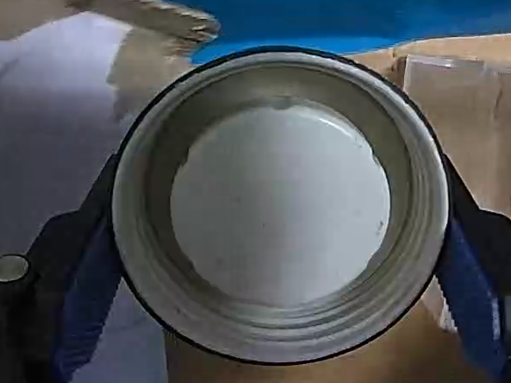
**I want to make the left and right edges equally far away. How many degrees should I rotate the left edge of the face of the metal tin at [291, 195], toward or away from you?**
0 degrees

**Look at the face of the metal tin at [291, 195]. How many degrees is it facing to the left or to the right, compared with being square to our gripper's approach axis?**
3 degrees left

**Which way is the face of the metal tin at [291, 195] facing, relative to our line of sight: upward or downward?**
down

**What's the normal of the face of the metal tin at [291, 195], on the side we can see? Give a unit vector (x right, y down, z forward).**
[-0.07, 0.17, -0.98]

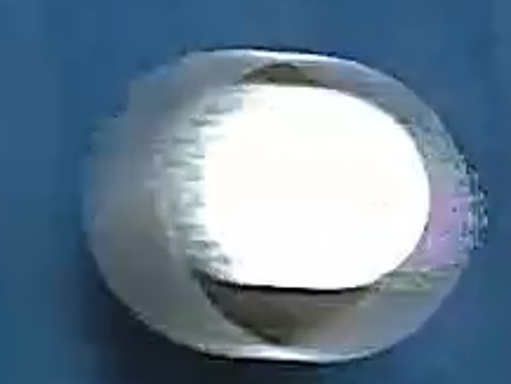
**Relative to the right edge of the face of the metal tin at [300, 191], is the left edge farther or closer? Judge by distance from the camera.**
closer

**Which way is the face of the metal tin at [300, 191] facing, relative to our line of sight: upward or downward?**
up

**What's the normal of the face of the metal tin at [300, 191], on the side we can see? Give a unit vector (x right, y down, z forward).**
[0.13, -0.29, -0.95]

